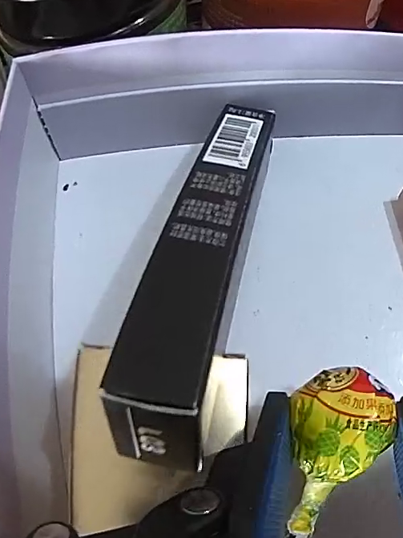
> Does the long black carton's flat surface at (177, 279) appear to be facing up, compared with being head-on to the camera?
yes
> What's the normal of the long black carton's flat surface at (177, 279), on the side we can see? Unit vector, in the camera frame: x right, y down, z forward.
(0.07, -0.72, -0.69)
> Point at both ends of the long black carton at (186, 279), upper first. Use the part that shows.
(252, 105) and (134, 457)
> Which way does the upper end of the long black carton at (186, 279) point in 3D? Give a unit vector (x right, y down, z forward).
(0.22, -0.67, 0.71)
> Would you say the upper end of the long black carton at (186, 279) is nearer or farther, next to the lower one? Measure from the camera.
farther
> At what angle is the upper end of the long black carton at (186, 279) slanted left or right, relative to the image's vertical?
19 degrees right
